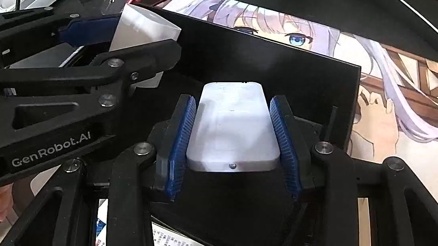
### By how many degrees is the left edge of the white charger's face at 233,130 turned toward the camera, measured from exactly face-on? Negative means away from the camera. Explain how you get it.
Normal (right, down, forward): [-0.05, -0.66, -0.75]
Result: -1

